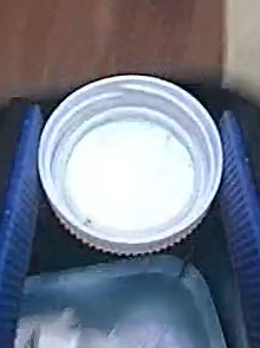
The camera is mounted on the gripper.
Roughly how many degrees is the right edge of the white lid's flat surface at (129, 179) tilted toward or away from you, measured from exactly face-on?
5° away

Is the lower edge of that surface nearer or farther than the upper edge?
nearer

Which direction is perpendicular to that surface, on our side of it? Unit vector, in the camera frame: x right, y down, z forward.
x=0.09, y=-0.25, z=-0.96

